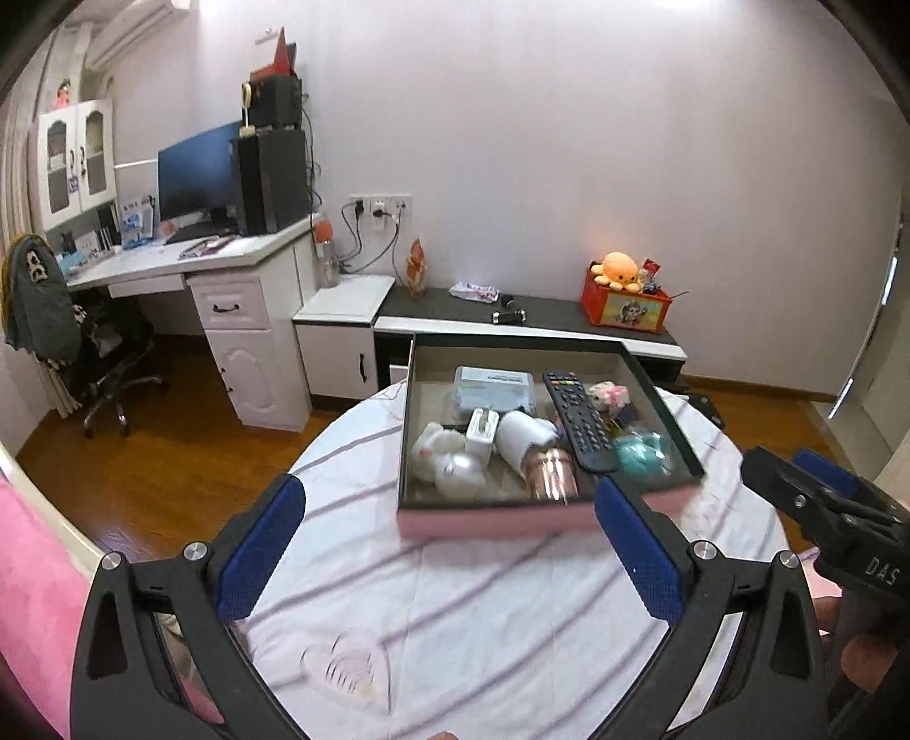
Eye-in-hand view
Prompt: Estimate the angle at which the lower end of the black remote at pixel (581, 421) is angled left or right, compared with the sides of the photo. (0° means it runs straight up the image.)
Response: right by 24°

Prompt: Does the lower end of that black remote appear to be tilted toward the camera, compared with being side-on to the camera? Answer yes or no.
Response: yes

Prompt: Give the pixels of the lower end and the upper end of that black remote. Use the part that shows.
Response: (605, 476) and (555, 366)

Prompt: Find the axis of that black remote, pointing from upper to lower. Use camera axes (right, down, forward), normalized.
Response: [0.09, 0.61, -0.79]

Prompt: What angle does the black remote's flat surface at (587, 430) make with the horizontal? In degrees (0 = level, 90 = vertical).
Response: 1°

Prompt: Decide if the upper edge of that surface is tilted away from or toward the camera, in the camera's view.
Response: away

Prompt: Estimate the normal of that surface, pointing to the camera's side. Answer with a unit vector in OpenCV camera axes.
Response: [0.05, -0.79, -0.61]

